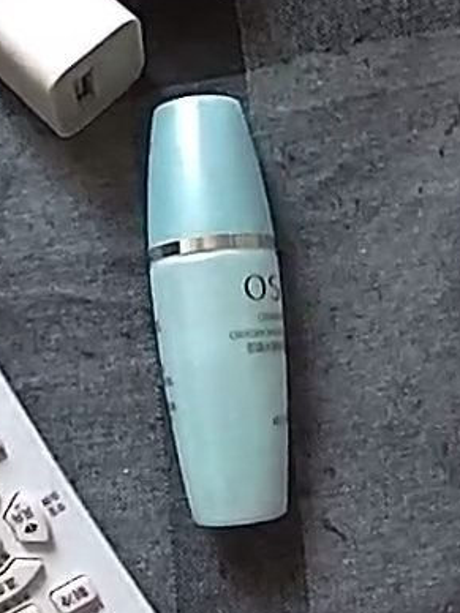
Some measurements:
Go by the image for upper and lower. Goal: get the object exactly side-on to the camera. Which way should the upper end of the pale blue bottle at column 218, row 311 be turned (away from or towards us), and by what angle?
Turn it towards us by 4 deg

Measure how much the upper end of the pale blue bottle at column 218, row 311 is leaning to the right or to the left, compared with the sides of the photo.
To the left by 7 deg

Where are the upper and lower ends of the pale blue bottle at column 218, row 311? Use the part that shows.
column 191, row 96 and column 245, row 524

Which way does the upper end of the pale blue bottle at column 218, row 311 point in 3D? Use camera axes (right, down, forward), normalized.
(-0.13, -0.99, 0.08)

